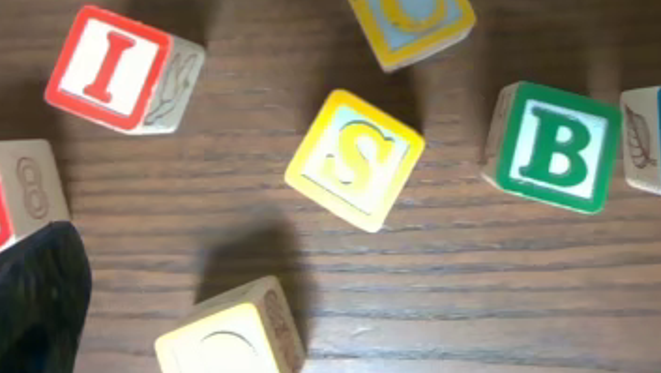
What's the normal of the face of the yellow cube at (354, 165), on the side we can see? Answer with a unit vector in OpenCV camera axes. (-0.10, 0.11, -0.99)
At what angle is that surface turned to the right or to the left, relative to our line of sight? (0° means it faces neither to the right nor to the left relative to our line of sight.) Left by 4 degrees.
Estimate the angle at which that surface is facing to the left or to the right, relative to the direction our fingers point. Left by 1 degree.
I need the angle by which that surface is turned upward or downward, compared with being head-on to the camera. Down by 5 degrees.
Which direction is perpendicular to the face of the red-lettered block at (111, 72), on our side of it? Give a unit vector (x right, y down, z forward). (-0.11, 0.09, -0.99)
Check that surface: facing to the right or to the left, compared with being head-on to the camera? Left.
